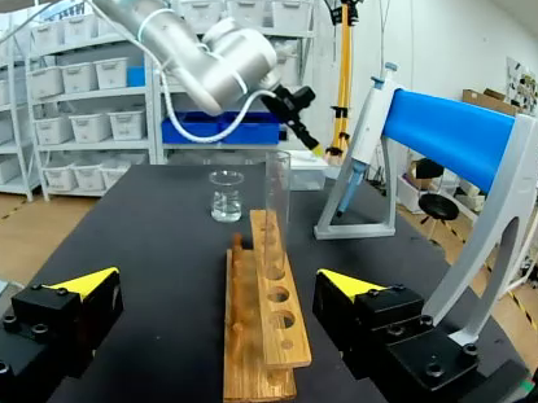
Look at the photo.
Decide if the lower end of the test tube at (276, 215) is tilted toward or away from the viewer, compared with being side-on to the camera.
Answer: away
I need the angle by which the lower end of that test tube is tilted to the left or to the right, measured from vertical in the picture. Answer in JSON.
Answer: {"direction": "left", "degrees": 3}
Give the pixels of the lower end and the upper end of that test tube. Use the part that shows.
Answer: (271, 279) and (279, 152)
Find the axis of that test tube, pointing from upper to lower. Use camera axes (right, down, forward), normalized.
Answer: (-0.03, 0.89, 0.45)
